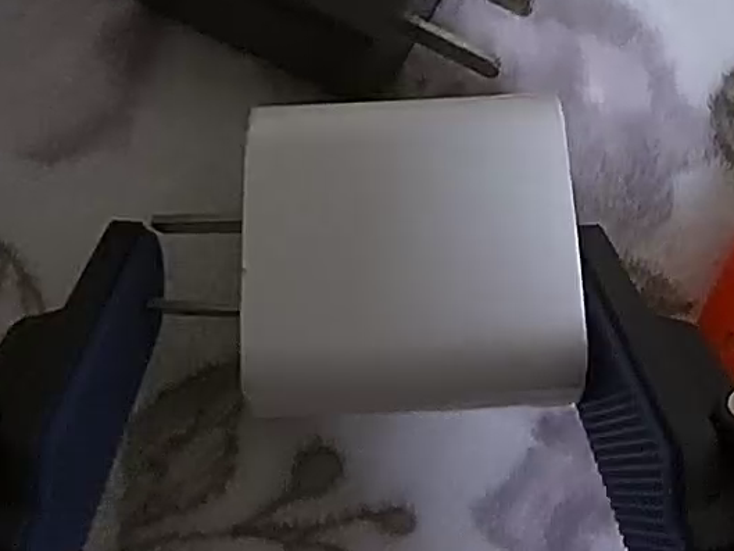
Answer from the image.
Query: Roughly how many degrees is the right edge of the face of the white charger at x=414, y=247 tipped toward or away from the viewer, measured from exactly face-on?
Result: 5° toward
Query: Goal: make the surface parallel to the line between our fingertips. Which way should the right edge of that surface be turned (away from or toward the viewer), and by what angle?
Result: Turn it 10° away from the viewer
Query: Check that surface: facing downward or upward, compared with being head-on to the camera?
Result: Up
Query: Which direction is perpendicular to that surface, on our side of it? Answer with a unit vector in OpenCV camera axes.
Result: x=-0.14, y=-0.19, z=-0.97
